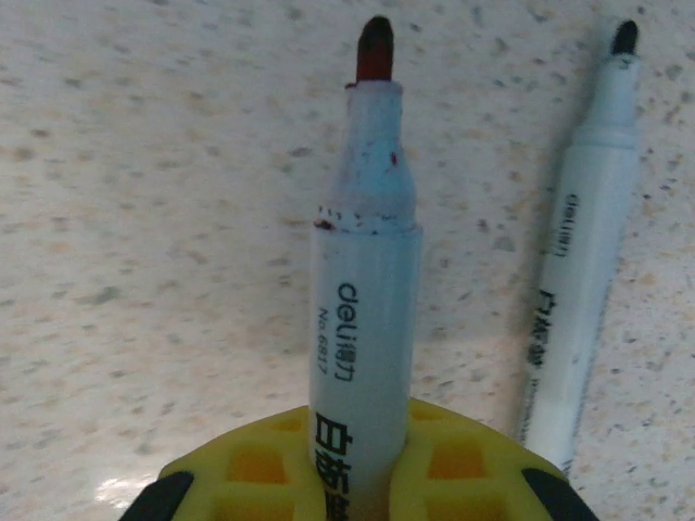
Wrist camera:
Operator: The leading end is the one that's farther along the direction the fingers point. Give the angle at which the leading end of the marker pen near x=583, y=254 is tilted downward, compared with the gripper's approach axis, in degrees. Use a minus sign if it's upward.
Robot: -71
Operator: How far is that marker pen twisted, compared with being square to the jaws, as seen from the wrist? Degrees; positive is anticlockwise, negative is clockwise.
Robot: -9
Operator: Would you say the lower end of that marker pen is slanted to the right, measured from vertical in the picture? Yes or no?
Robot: No
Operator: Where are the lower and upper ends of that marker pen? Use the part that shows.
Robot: x=537, y=462 and x=632, y=20
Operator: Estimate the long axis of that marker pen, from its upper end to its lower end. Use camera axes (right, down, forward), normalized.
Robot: (-0.14, 0.98, 0.12)
